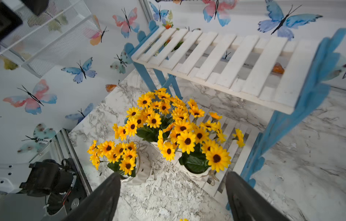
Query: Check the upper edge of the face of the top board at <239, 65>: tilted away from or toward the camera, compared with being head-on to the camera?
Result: away
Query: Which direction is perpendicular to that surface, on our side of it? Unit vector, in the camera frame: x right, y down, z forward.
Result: [-0.28, -0.51, -0.81]
